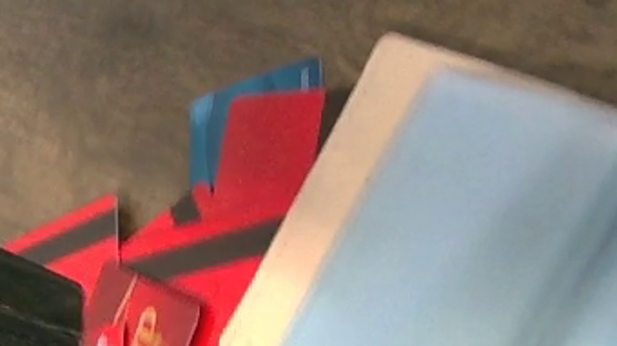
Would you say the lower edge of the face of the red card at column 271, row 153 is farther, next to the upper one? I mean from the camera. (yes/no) no
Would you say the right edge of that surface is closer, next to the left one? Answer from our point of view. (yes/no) yes
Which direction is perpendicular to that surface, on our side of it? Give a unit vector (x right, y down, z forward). [-0.54, -0.30, -0.79]
